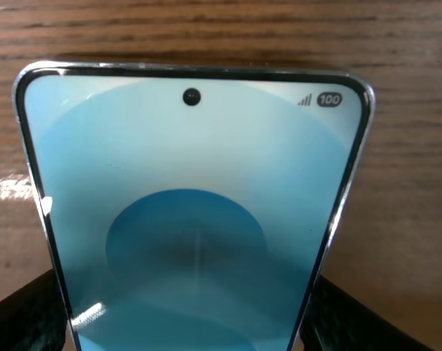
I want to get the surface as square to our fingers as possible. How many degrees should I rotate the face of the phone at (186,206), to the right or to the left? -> turn it right by 1°
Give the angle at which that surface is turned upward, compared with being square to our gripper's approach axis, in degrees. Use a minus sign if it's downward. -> 0
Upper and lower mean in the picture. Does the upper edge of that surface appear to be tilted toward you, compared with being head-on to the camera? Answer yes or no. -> yes
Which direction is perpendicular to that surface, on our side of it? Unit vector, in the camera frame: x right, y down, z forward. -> x=0.07, y=0.44, z=-0.90
